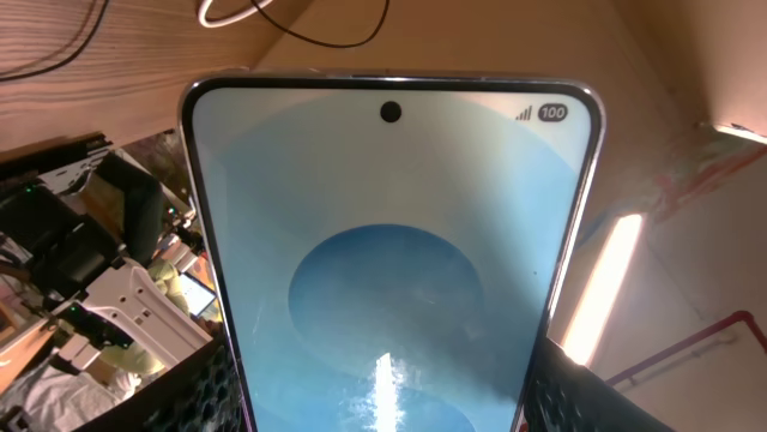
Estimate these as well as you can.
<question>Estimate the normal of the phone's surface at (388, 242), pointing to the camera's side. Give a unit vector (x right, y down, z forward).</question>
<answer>(-0.02, 0.40, -0.91)</answer>
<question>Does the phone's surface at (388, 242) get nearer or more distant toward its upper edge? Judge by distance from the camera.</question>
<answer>nearer</answer>
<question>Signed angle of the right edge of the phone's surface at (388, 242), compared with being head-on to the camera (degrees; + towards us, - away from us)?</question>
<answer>0</answer>
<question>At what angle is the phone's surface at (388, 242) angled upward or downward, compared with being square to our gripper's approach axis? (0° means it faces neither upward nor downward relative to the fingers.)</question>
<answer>2° up</answer>
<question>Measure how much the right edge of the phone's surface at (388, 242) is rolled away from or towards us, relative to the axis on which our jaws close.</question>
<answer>1° towards</answer>
